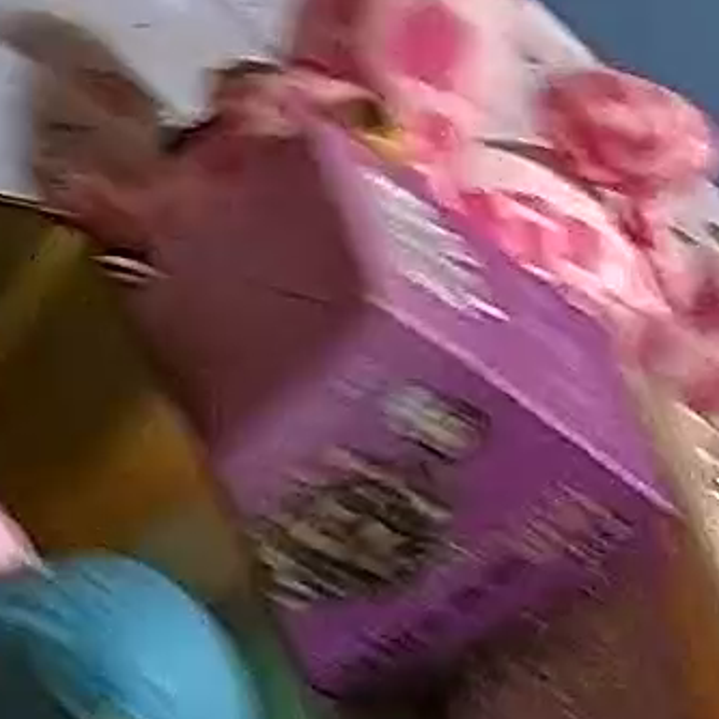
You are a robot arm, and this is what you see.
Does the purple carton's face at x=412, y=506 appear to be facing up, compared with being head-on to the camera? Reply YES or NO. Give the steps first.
Normal (right, down, forward): x=0.25, y=0.71, z=-0.66
Result: NO

